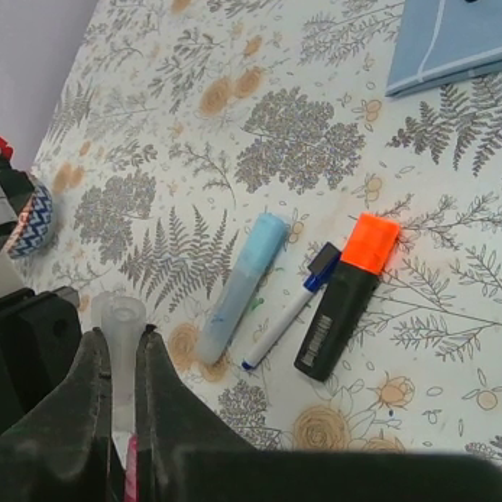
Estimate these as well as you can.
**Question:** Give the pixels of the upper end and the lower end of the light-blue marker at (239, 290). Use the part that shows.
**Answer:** (277, 217) and (201, 362)

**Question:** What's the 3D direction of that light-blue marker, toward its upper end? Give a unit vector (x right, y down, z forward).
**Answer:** [0.45, -0.89, -0.11]

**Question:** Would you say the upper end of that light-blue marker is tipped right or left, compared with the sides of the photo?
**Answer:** right

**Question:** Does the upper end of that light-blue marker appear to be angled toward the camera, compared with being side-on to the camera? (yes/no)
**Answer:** yes

